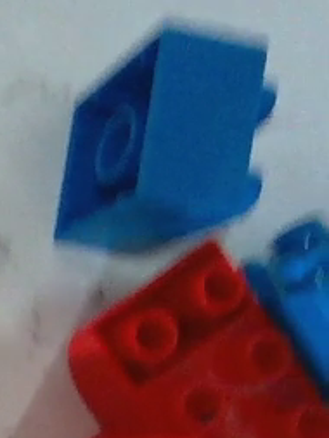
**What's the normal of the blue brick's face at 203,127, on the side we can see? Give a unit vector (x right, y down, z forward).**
x=0.53, y=-0.24, z=-0.81

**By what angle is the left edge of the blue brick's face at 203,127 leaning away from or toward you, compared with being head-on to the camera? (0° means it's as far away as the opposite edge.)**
36 degrees toward me

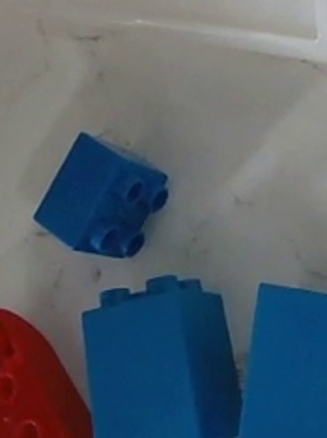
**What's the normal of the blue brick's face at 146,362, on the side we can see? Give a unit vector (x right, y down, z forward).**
x=-0.47, y=-0.12, z=-0.87

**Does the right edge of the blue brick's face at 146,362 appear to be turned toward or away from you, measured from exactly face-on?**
toward me

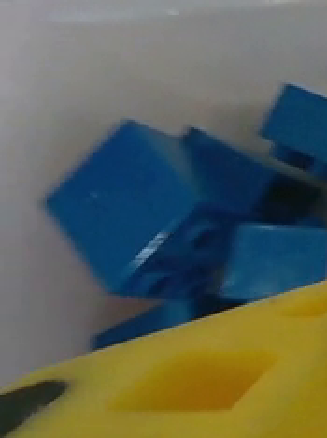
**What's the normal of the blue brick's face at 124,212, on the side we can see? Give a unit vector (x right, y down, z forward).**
x=-0.62, y=-0.18, z=-0.77

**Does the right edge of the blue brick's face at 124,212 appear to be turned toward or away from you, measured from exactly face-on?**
toward me

